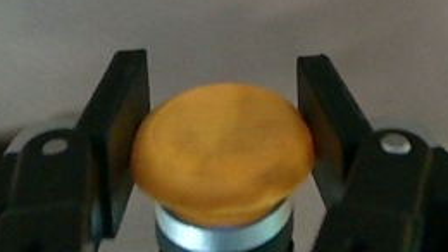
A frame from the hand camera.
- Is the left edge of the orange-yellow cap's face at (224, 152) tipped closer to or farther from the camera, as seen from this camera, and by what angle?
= farther by 3 degrees
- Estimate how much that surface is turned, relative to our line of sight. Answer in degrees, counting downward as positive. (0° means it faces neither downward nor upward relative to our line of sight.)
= -43
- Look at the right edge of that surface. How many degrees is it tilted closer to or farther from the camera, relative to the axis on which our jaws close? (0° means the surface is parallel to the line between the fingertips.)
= 0 degrees
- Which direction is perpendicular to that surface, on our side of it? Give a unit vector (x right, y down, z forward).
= x=-0.04, y=-0.71, z=-0.70
